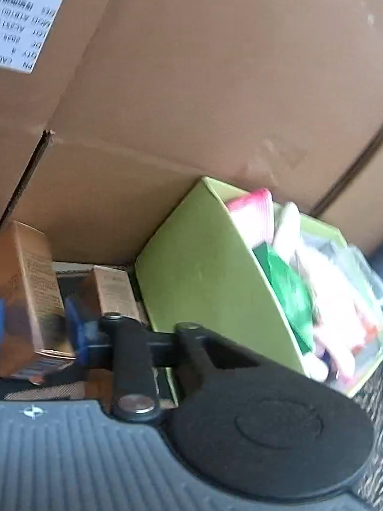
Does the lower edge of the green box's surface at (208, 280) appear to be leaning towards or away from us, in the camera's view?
Towards us

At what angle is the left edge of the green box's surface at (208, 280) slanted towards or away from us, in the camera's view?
40 degrees away from us

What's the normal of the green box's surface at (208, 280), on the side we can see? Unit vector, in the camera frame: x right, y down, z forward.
x=-0.68, y=-0.15, z=-0.72

